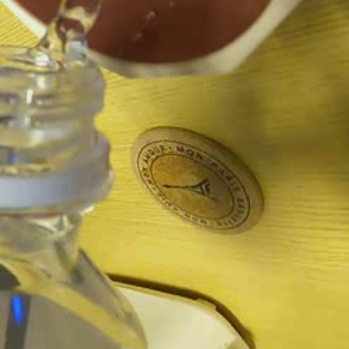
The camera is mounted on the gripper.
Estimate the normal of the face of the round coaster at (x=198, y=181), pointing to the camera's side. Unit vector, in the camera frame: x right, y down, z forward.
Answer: (-0.58, 0.64, -0.51)
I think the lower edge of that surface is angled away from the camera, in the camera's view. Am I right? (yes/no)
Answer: yes
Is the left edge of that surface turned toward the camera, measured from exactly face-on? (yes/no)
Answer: no
